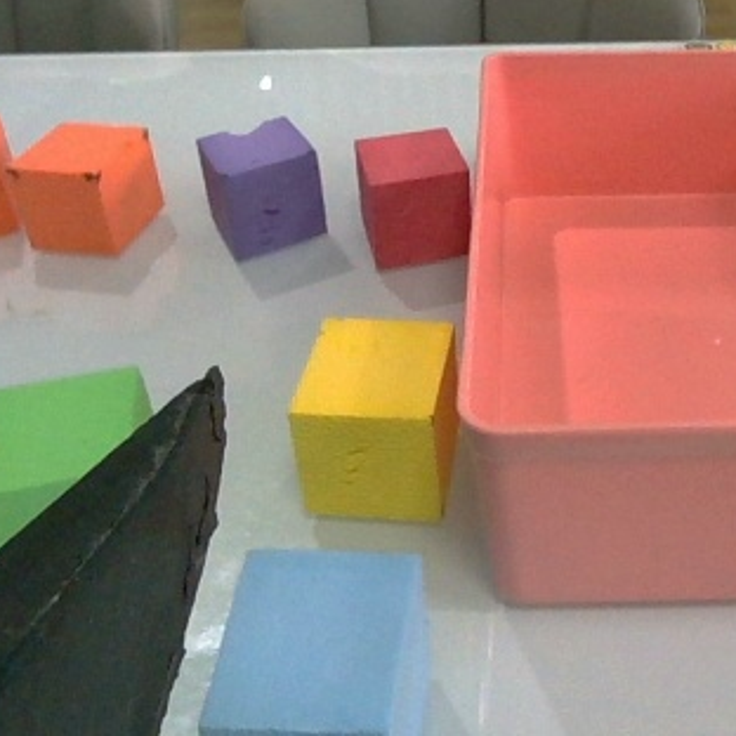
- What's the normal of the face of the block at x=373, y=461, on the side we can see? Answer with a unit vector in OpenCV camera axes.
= [-0.23, 0.65, -0.73]
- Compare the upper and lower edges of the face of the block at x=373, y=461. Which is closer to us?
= upper
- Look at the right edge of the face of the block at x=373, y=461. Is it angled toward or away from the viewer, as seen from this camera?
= toward
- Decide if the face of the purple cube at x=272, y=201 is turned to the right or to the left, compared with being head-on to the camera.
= right
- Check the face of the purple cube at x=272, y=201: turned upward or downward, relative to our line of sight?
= down
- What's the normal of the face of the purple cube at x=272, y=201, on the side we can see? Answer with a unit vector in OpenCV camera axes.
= [0.39, 0.60, -0.69]
